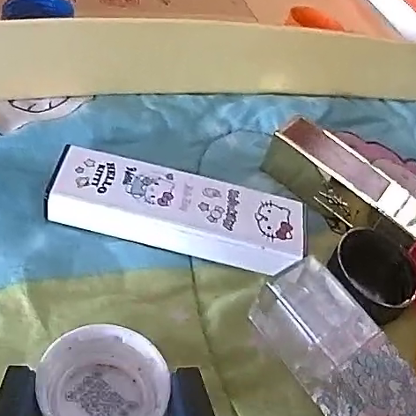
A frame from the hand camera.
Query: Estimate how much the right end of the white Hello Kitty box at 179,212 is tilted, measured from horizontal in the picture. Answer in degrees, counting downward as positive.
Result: 15
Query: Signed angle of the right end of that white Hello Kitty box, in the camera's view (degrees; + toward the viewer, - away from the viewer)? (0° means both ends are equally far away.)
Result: -1
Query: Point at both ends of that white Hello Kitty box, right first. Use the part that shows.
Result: 306,247 and 50,178
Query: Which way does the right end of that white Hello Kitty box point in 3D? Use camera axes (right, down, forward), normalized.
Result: (0.96, 0.26, 0.06)
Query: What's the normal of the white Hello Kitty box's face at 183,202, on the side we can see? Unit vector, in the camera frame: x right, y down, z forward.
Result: (0.23, -0.65, -0.72)
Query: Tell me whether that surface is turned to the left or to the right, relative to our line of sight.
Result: Right.
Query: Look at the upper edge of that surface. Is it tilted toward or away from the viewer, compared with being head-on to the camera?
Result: Away.
